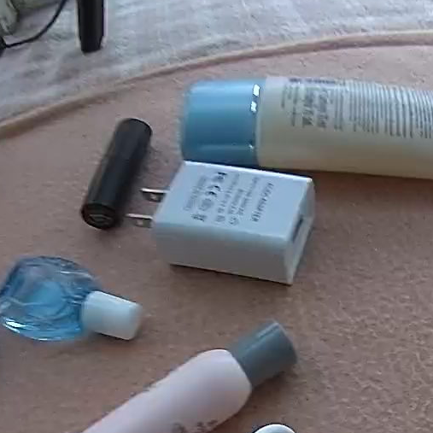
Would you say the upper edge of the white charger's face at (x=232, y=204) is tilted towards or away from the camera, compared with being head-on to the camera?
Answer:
Away from the camera.
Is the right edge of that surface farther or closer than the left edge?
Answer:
Closer.
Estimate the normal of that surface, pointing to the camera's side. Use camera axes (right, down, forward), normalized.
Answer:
[-0.18, -0.64, -0.75]
